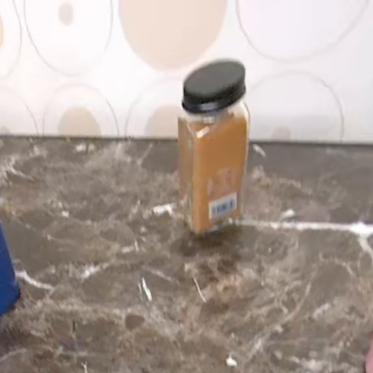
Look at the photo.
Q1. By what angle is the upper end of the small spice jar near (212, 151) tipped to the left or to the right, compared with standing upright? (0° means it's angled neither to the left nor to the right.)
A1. 0 degrees.

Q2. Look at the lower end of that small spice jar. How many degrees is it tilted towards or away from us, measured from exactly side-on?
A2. Away from us by 29 degrees.

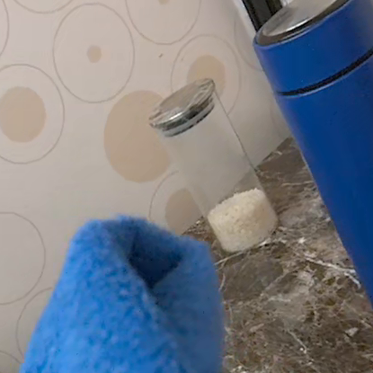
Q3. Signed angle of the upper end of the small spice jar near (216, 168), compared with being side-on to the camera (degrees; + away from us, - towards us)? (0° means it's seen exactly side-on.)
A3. -26

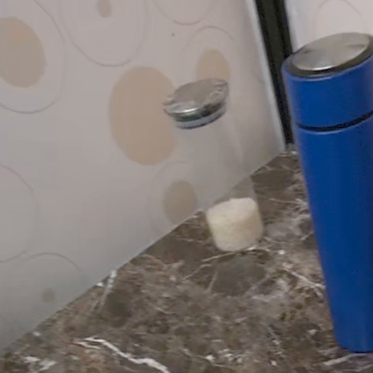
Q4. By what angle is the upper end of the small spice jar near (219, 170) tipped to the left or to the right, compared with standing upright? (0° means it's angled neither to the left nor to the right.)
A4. 0 degrees.

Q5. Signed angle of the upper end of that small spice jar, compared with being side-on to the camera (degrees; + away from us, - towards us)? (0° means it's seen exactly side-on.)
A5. -28

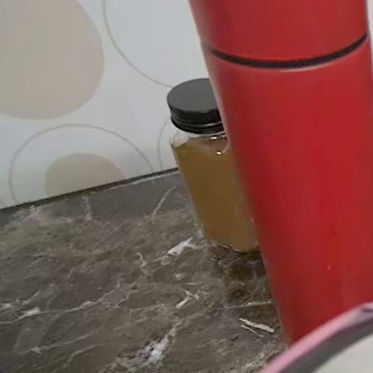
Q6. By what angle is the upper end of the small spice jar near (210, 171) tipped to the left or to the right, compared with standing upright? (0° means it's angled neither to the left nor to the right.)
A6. To the right by 2 degrees.

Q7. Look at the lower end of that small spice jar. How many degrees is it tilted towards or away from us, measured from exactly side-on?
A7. Away from us by 30 degrees.

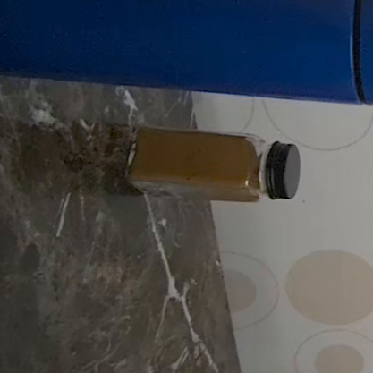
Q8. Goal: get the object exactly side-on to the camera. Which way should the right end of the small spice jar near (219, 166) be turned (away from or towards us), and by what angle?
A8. Turn it away from us by 18 degrees.

